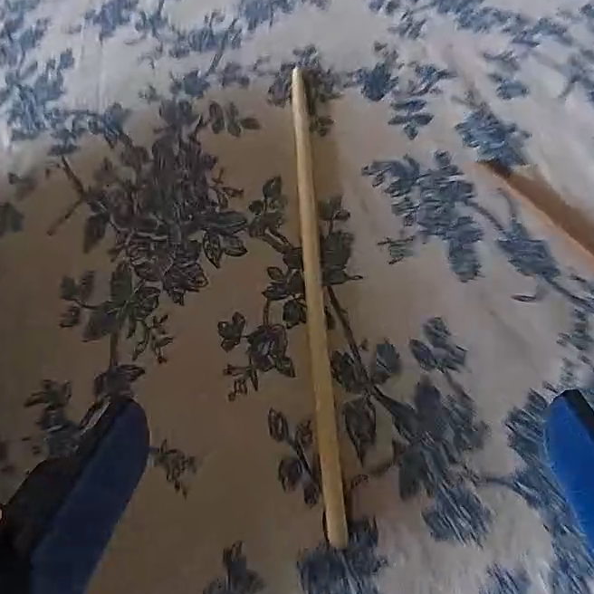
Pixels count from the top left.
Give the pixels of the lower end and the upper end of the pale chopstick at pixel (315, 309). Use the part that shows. (338, 549) and (297, 68)
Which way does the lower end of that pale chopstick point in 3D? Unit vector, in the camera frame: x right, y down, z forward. (0.06, 0.89, -0.46)
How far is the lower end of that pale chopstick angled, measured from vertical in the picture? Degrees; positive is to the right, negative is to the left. 5
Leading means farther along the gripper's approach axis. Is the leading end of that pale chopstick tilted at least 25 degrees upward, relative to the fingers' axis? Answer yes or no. yes
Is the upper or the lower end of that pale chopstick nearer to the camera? lower
